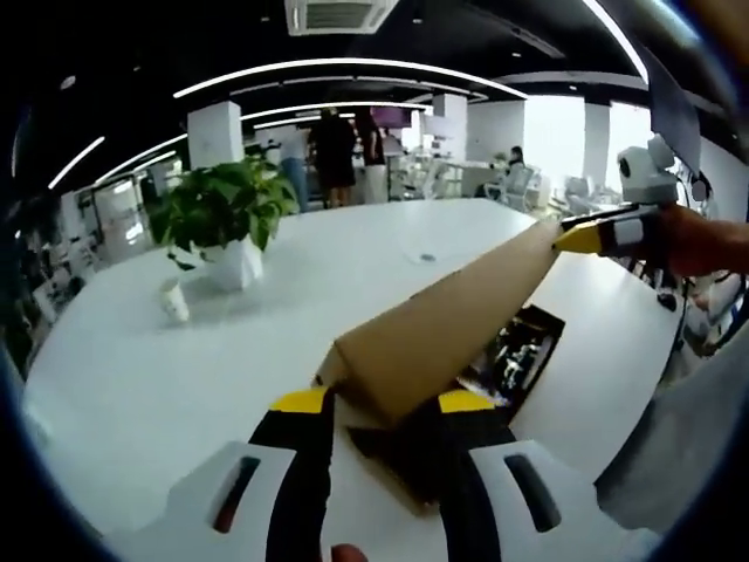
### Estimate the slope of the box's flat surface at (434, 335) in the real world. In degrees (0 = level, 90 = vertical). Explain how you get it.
Normal (right, down, forward): (0.15, -0.67, -0.73)
Up: (-0.04, -0.85, -0.53)
Result: 19 degrees.

